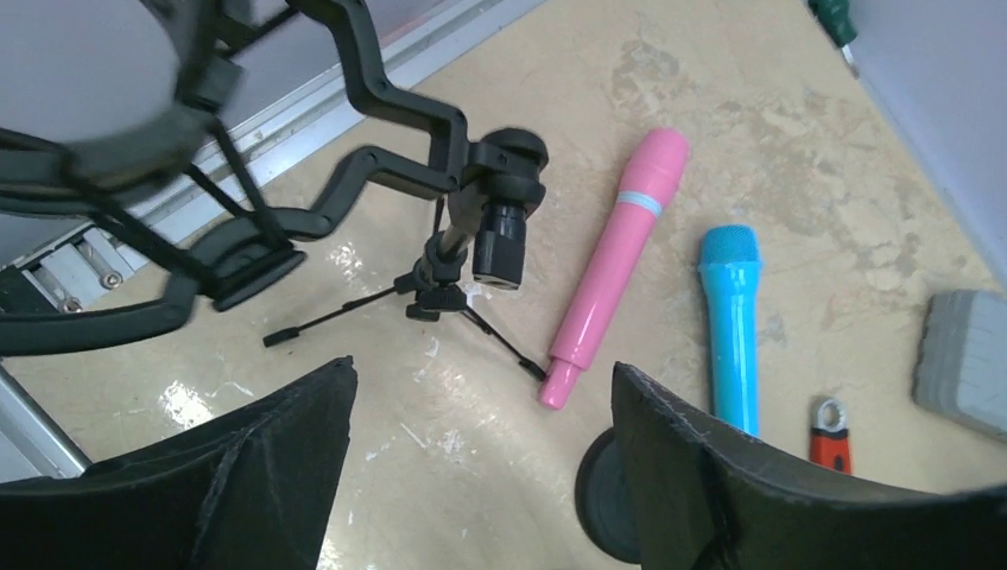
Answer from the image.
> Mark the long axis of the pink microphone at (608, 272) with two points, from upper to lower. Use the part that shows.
(672, 129) and (548, 407)
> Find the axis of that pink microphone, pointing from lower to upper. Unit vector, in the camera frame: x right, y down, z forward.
x=0.42, y=-0.90, z=0.12
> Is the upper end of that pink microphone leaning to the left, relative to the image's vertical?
No
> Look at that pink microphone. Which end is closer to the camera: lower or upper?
Lower
